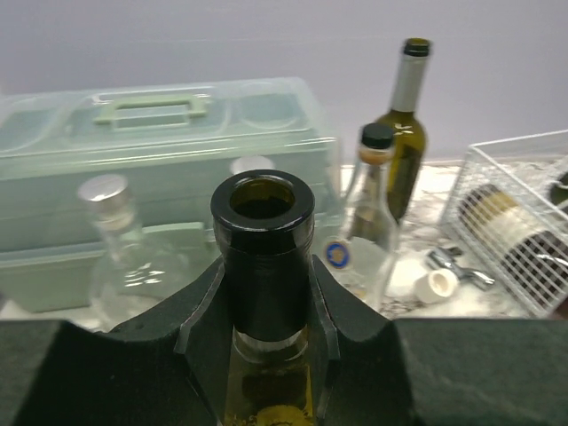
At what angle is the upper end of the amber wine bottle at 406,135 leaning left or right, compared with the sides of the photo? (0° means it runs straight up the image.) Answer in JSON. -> {"direction": "right", "degrees": 4}
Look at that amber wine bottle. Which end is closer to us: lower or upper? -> Upper.
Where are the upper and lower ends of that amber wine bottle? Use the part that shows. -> 411,38 and 400,222
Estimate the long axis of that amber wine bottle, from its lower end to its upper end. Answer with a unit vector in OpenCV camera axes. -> (-0.13, -0.84, -0.53)
